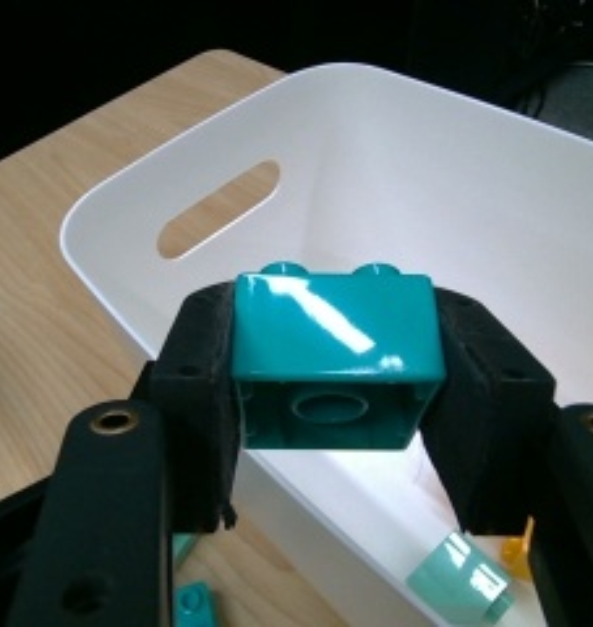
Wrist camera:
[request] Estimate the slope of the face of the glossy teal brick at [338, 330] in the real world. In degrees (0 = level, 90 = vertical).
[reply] 13 degrees.
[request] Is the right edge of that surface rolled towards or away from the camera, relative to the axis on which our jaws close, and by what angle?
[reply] 5 degrees towards.
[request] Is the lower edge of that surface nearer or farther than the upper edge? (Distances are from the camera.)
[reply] Nearer.
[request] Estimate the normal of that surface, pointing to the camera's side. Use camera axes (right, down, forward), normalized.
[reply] x=-0.05, y=-0.45, z=-0.89
